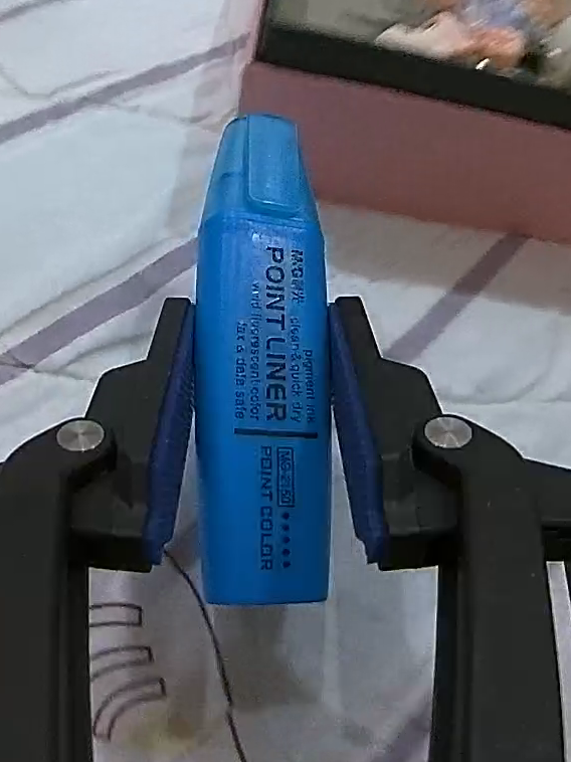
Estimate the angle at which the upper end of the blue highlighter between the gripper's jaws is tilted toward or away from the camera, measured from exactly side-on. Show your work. Ends: upper <263, 115>; lower <257, 604>
Axis, lower to upper (right, down, forward): x=0.00, y=-0.98, z=0.18
Result: 14° away from the camera.
